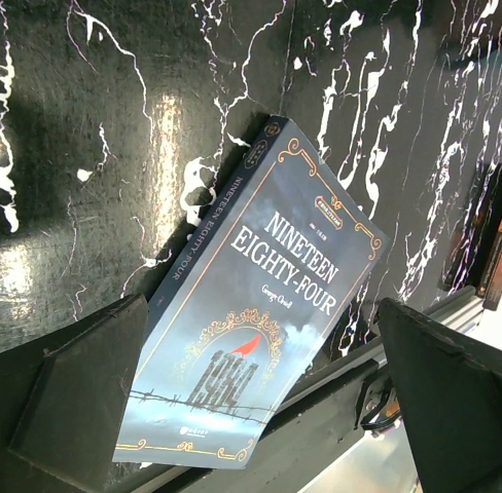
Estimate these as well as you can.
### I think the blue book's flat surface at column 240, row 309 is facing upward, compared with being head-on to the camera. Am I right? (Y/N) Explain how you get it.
Normal (right, down, forward): [0.62, 0.32, -0.72]
Result: N

